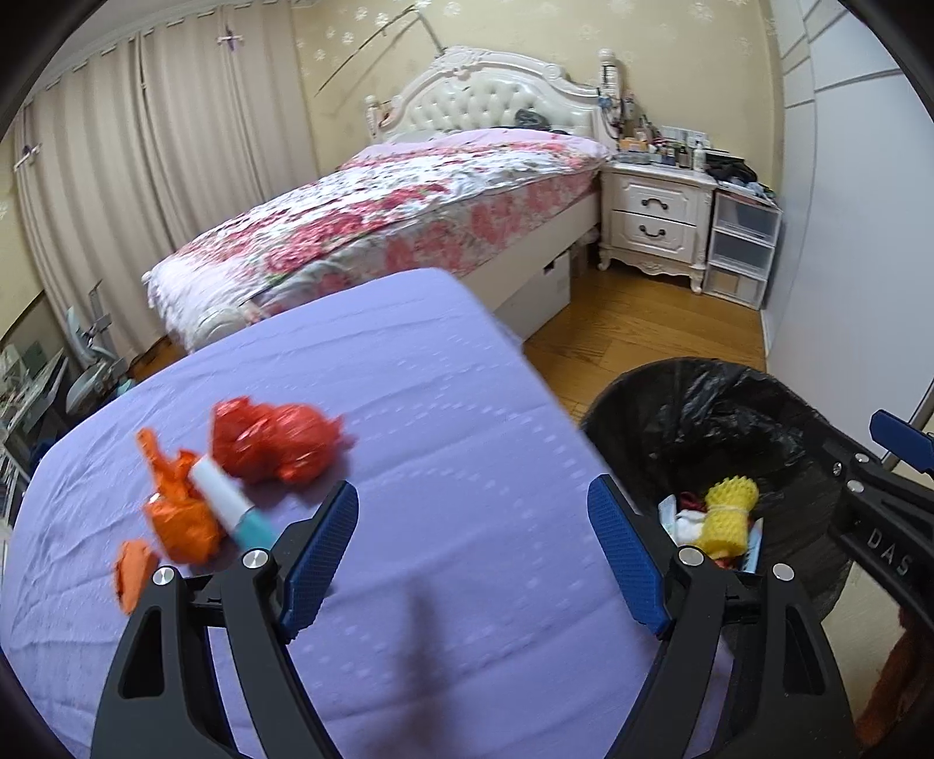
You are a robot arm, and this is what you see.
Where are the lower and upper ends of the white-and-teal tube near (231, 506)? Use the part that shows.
(269, 550) and (198, 460)
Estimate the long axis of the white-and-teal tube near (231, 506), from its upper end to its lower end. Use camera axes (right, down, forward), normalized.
x=0.81, y=0.52, z=-0.27
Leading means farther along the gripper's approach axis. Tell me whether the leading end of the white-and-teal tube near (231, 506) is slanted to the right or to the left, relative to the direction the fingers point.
To the left.
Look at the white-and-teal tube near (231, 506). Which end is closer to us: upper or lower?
The lower end.
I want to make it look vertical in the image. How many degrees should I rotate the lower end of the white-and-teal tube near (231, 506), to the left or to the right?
Turn it to the left by 38 deg.
